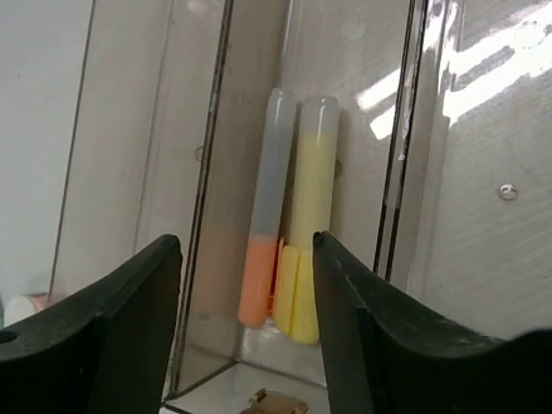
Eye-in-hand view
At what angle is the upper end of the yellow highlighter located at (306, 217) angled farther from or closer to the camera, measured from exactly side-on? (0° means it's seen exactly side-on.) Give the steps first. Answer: Ends: upper (327, 97); lower (285, 340)
Axis, lower to upper (right, down, forward): (0.17, -0.99, -0.02)
Result: 2° closer
